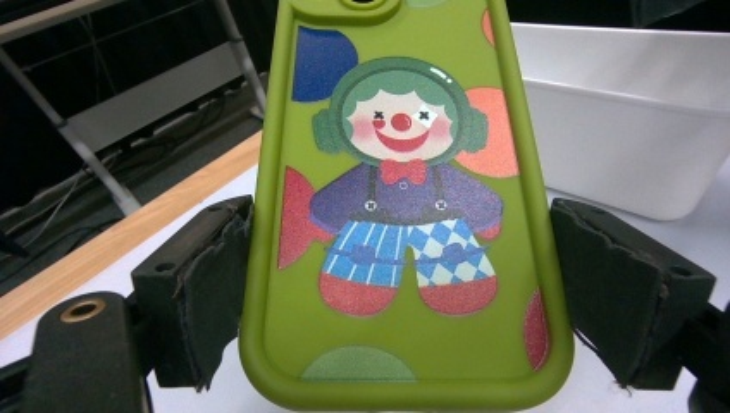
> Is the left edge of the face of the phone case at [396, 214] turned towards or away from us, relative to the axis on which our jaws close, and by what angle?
0 deg
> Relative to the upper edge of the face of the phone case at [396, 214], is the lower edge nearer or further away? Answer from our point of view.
nearer
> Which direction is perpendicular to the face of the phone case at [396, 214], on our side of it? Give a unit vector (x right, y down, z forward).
(0.01, -0.37, -0.93)
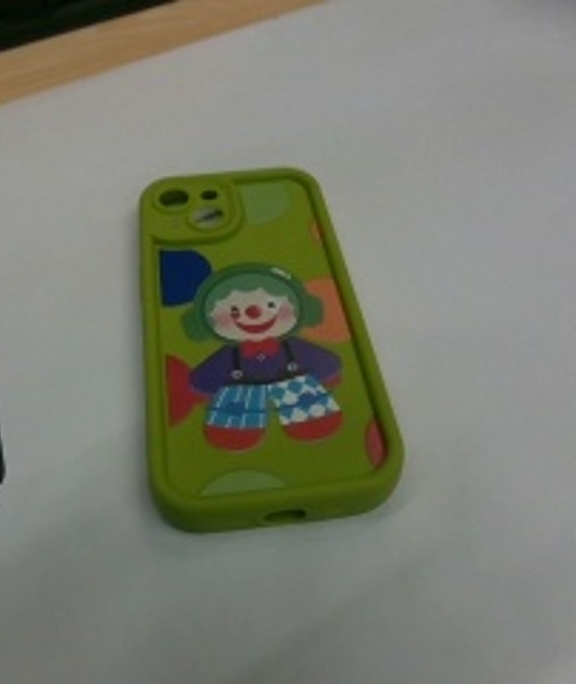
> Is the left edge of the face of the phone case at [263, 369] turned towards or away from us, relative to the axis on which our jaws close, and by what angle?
away by 1 deg
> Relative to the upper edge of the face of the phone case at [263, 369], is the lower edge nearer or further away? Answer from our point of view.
nearer
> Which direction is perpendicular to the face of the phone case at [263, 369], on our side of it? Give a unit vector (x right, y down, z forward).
(0.04, -0.61, -0.79)
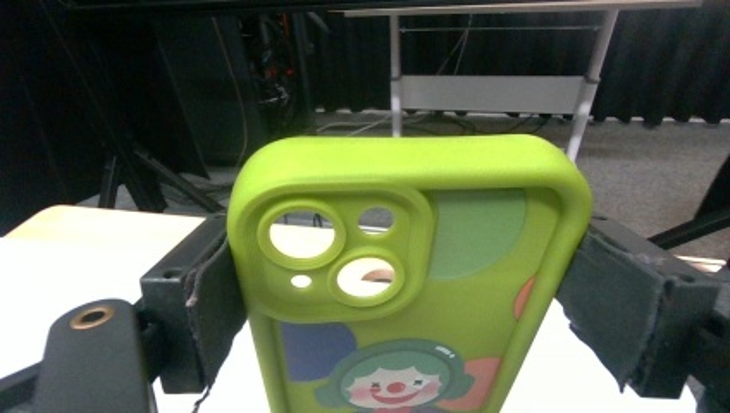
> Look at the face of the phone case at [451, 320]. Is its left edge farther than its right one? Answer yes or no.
no
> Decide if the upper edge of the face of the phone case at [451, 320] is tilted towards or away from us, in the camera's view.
towards
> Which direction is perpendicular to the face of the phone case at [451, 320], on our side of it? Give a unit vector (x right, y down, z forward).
(0.07, 0.52, -0.85)
